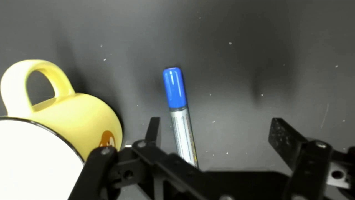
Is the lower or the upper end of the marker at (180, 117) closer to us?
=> upper
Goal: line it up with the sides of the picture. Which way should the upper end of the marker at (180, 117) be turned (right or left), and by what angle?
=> turn it 11 deg right
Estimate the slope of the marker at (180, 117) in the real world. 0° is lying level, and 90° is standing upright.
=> 0 deg
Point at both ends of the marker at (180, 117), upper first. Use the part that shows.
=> (170, 68) and (190, 168)
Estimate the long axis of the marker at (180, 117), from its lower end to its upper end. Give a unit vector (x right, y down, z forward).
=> (-0.19, -0.94, -0.27)
